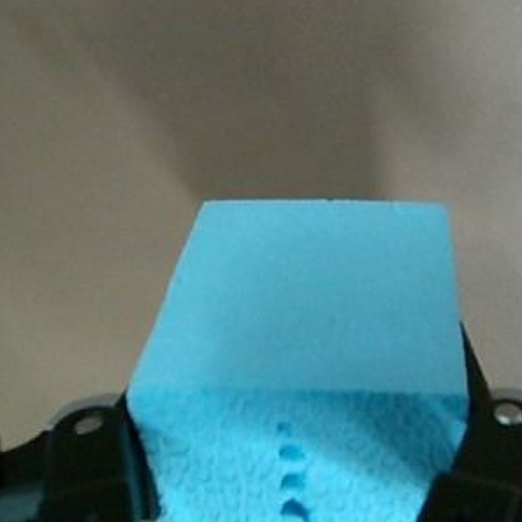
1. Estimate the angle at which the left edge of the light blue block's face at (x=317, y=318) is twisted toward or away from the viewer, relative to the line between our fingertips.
0 degrees
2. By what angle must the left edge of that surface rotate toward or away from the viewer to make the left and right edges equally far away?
turn it 3 degrees toward the viewer
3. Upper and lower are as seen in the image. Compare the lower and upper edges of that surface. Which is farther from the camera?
upper
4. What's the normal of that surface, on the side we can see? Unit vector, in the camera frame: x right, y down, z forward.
x=-0.08, y=-0.80, z=-0.59
